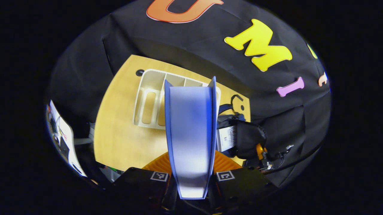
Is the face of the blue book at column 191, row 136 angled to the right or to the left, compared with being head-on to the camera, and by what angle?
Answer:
right by 2 degrees
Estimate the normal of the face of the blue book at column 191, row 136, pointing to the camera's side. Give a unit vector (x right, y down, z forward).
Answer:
x=0.03, y=-0.03, z=-1.00
